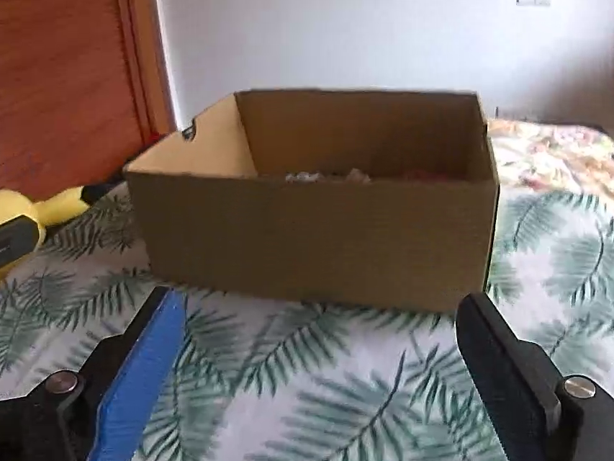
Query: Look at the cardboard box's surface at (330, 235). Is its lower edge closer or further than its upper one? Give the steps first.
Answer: Normal (right, down, forward): [-0.26, 0.57, -0.78]
Result: further
